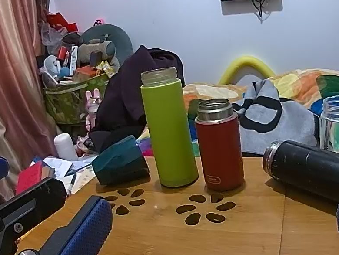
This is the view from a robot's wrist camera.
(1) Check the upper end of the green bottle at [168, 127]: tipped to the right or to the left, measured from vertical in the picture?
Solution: To the left.
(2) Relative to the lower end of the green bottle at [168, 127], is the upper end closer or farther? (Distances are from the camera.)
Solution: Closer.
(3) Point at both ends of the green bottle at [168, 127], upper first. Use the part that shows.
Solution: [158, 69] and [180, 186]
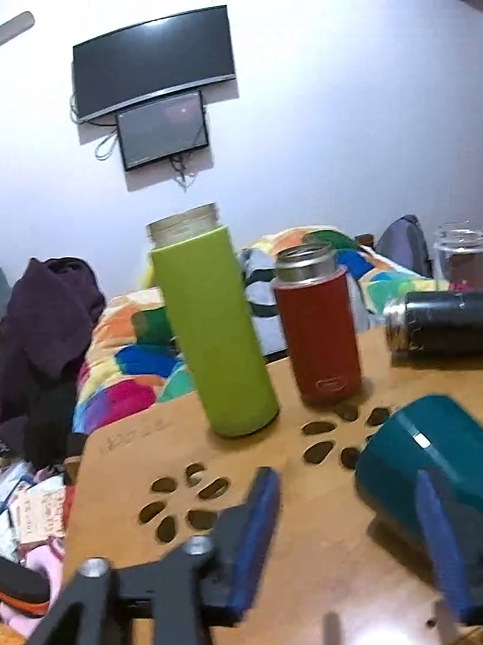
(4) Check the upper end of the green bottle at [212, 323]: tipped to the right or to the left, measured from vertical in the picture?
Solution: To the left.
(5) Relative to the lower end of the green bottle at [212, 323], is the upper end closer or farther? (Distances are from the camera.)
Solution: Closer.
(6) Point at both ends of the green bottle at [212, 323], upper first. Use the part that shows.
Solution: [184, 211] and [248, 434]
